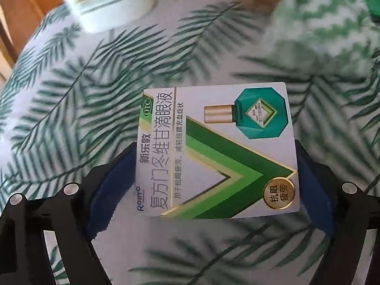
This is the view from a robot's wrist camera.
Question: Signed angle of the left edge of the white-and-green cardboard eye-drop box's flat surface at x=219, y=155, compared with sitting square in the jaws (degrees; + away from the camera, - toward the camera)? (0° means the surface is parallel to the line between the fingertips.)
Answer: 5

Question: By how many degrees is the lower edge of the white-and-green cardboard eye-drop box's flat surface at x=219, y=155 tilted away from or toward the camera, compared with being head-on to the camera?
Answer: toward by 12°

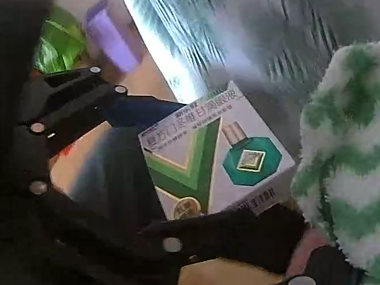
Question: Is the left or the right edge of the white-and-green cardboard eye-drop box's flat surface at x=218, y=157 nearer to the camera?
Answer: right

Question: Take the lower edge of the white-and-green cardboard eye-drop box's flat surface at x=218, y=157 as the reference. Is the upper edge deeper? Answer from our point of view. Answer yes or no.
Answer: yes

